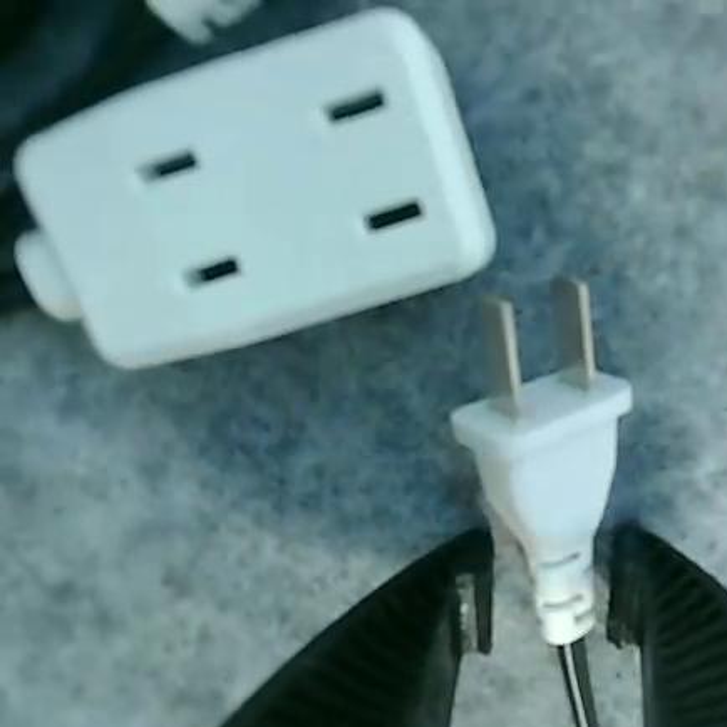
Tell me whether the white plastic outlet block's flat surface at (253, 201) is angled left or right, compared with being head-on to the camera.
Left

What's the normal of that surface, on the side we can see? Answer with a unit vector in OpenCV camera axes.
x=-0.19, y=0.19, z=-0.96

